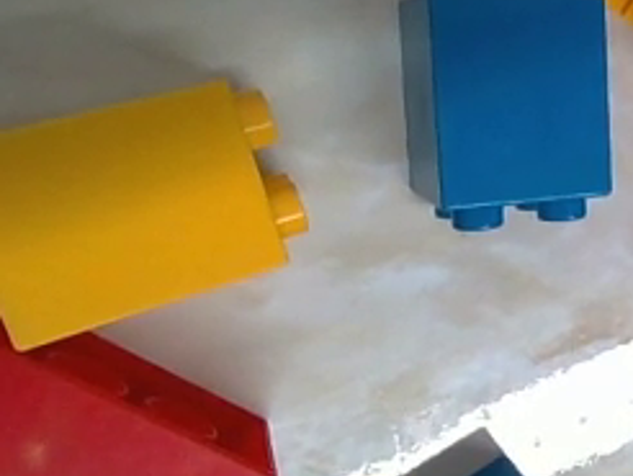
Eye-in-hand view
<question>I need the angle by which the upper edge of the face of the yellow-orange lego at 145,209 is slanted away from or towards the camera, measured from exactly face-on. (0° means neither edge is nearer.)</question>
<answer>6° towards</answer>
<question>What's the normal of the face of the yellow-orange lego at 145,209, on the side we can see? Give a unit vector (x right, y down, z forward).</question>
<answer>x=0.09, y=0.13, z=-0.99</answer>
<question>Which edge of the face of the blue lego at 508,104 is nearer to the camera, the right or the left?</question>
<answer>Left</answer>
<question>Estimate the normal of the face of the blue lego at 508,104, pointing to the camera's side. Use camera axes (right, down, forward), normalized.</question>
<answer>x=0.08, y=0.16, z=-0.98</answer>
